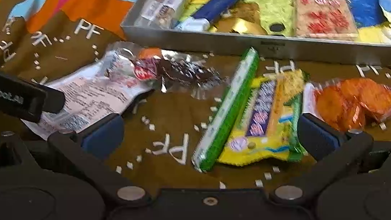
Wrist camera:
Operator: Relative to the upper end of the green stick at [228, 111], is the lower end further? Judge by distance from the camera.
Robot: No.
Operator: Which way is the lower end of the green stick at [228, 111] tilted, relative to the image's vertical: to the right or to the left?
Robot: To the left.
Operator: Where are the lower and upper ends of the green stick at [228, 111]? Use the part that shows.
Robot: [198, 170] and [256, 50]
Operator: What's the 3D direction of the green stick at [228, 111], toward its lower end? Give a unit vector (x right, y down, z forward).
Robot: [-0.42, 0.71, -0.56]
